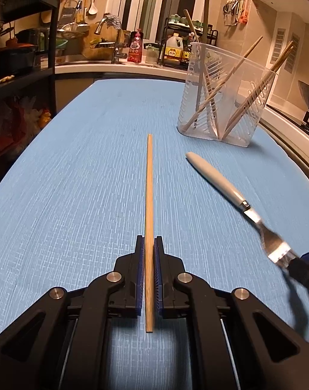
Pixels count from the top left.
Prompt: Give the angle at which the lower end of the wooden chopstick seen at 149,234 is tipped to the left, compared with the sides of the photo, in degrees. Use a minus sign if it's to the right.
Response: 0

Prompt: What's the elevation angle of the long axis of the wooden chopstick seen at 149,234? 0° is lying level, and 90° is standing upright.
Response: 1°.

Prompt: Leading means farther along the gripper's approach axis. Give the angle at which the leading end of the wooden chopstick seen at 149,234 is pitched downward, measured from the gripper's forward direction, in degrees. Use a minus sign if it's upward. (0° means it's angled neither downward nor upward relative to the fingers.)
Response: -27

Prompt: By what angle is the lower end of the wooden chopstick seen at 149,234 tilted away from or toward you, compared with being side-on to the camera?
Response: 50° toward.

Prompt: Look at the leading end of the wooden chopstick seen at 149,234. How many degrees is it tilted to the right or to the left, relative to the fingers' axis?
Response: 0°.

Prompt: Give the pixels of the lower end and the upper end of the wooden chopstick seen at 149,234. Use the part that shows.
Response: 149,332 and 149,134

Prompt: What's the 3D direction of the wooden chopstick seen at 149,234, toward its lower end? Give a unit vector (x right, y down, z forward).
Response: (0.02, 0.67, -0.74)

